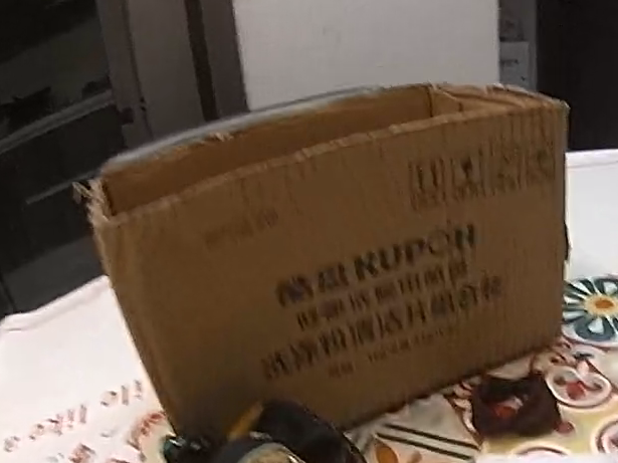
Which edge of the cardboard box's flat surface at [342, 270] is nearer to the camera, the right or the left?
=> the left edge
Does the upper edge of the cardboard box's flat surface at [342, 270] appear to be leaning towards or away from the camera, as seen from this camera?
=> towards the camera
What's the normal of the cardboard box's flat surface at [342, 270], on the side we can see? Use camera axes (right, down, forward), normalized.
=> (0.31, 0.27, -0.91)
